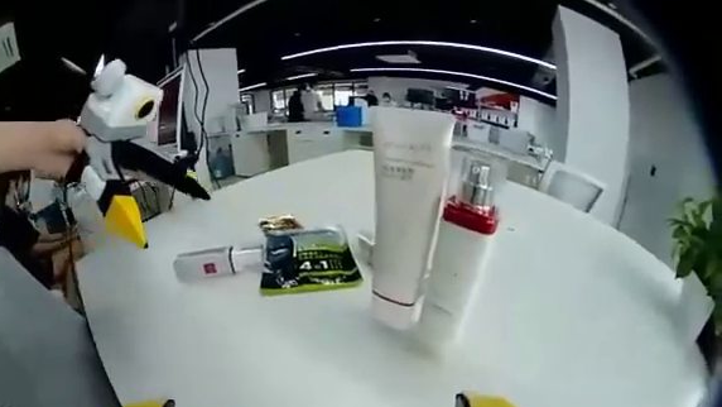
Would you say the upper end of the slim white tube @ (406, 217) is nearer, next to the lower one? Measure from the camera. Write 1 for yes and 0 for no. 1
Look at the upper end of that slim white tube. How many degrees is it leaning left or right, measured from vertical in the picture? right by 7°
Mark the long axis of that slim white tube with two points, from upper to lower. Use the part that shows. (415, 109) and (387, 326)
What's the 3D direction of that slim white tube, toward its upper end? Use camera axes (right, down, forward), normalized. [0.06, -0.96, -0.28]
